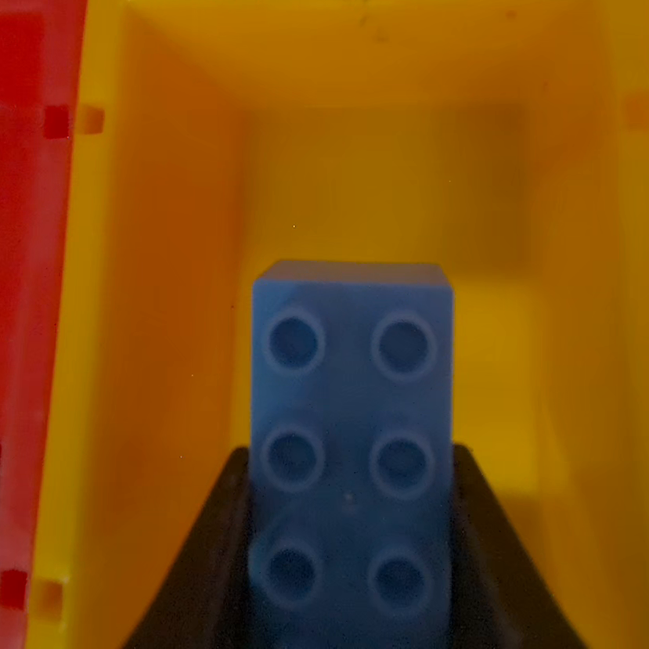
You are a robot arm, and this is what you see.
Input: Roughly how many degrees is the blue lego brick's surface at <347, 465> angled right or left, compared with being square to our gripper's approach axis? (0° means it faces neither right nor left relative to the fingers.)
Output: Left by 5 degrees
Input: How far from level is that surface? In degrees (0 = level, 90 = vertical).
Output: 8 degrees
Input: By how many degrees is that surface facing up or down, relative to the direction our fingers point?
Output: Up by 32 degrees
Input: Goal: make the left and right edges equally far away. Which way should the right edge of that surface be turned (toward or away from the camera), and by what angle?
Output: Turn it away from the camera by 3 degrees
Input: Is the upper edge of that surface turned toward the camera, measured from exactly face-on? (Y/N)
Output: Y
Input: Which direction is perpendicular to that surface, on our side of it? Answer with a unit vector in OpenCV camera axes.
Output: x=-0.09, y=0.17, z=-0.98
